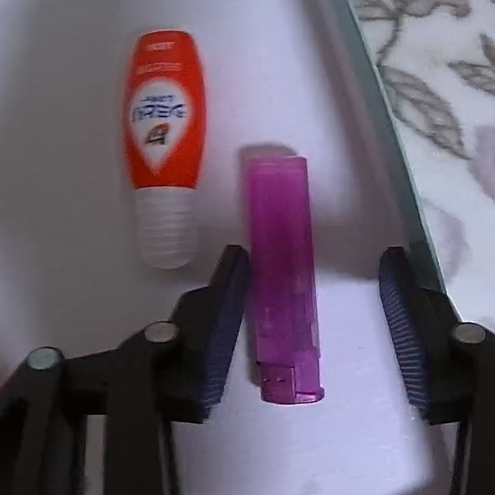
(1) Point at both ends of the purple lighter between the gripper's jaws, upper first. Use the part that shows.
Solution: (273, 153) and (291, 405)
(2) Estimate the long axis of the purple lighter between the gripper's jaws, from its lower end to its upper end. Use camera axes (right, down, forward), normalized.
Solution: x=-0.05, y=-1.00, z=0.01
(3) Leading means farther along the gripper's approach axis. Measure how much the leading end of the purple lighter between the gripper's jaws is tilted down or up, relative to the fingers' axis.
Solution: Up by 61°.
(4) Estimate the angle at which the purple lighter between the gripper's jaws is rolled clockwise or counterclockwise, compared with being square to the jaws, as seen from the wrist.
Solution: Counterclockwise by 5°.
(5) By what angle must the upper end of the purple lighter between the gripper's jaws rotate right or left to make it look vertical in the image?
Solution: Turn it right by 4°.
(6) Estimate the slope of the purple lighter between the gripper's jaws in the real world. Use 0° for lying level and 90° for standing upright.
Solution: 1°.
